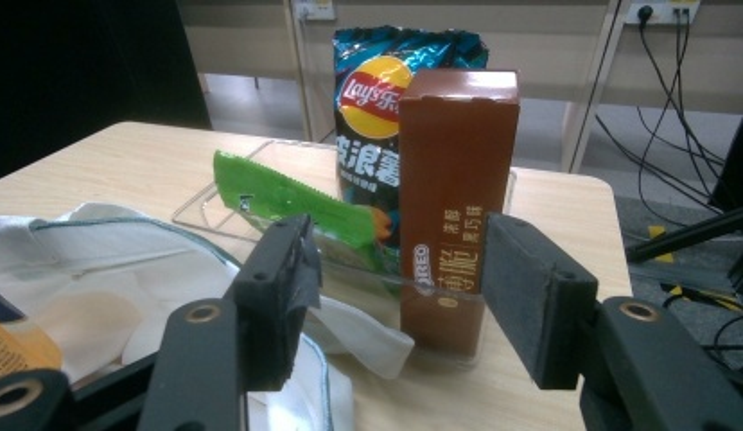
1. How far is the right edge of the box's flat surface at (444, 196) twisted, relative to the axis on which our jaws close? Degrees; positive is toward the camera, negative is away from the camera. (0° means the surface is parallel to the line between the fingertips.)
16
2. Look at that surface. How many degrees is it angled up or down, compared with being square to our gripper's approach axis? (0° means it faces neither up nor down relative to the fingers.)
19 deg down
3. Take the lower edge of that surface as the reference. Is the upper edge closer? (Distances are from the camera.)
yes
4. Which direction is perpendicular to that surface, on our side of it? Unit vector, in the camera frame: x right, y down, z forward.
[-0.25, 0.58, -0.78]
